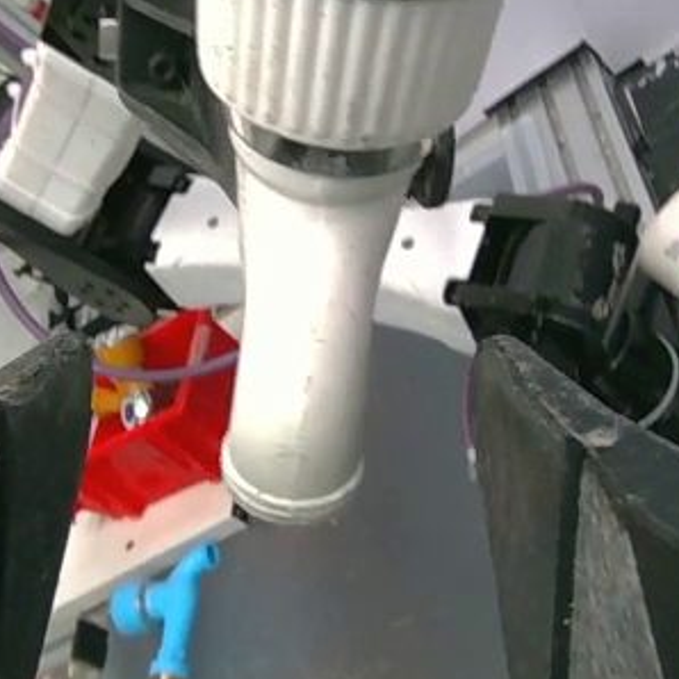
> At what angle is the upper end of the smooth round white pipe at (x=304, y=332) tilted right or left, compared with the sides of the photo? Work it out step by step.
Ends: upper (x=322, y=147); lower (x=286, y=523)
Result: right by 5°
